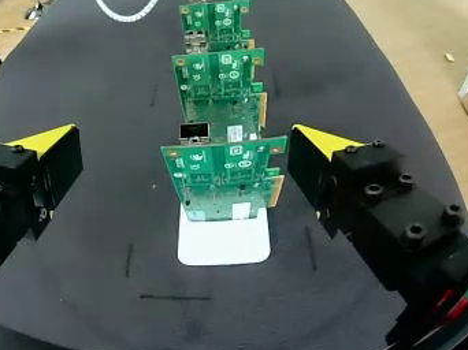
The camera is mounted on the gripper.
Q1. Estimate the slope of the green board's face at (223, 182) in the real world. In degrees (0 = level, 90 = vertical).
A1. 89°

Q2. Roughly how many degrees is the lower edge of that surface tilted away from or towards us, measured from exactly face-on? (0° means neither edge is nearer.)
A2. away by 63°

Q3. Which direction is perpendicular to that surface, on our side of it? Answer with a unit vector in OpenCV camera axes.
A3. [0.06, 0.87, -0.48]

